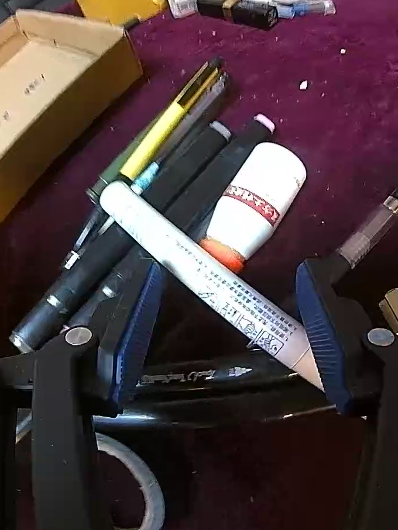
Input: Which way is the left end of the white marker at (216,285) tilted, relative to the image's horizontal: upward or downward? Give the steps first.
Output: Ends: left (106,186); right (333,375)
Result: Up
